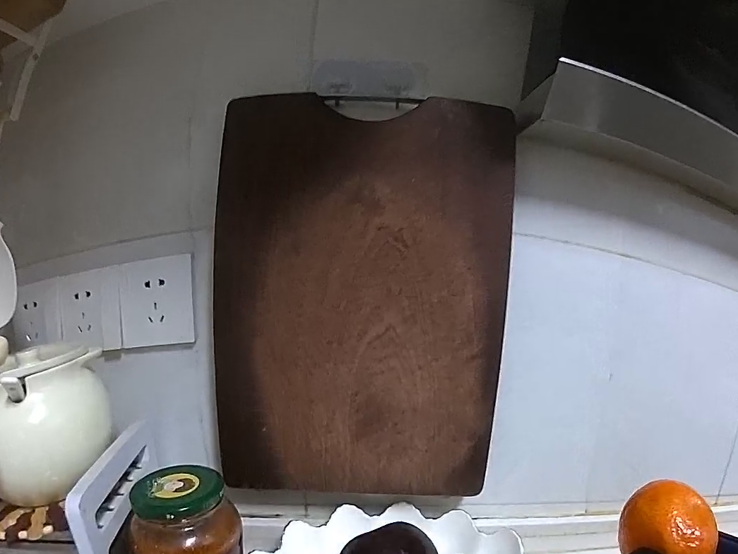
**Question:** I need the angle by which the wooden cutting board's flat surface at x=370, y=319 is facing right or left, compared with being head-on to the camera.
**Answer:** 0°

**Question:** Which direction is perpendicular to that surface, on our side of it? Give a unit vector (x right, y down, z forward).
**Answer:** [0.00, -0.01, -1.00]

